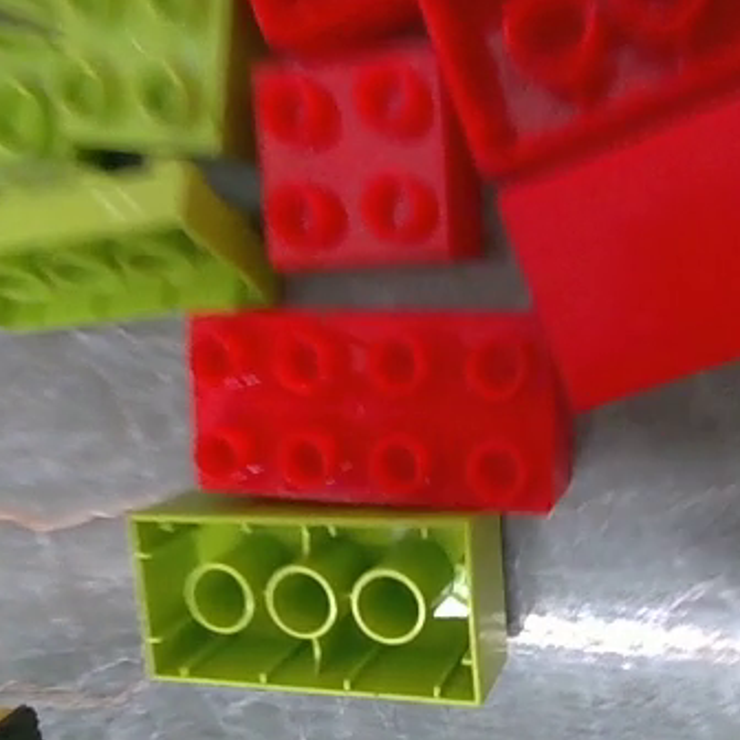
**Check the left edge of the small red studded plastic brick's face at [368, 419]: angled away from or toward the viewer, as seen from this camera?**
away from the viewer

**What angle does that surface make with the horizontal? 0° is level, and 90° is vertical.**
1°

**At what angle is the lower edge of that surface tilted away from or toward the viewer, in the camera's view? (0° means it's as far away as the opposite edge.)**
away from the viewer by 9°

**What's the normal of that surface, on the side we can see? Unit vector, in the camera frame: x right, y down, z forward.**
(-0.39, 0.09, -0.92)

